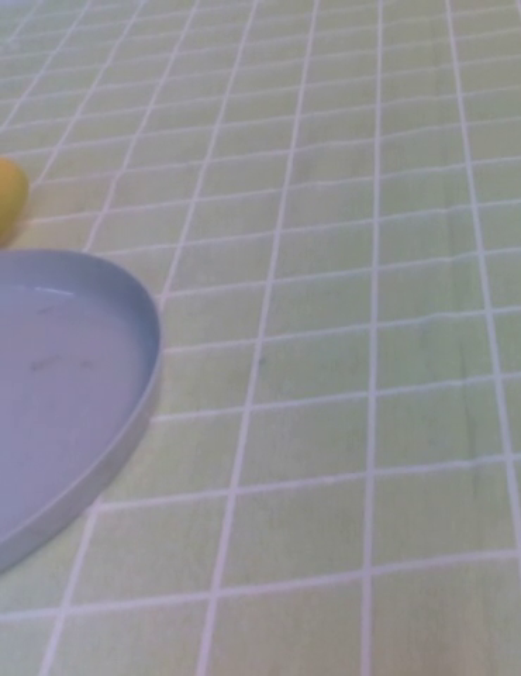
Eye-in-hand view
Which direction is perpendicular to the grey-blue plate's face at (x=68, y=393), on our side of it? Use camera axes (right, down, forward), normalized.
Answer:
(-0.25, -0.73, -0.63)
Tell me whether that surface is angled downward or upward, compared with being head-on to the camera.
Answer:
up
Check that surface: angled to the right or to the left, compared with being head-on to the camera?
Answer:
left
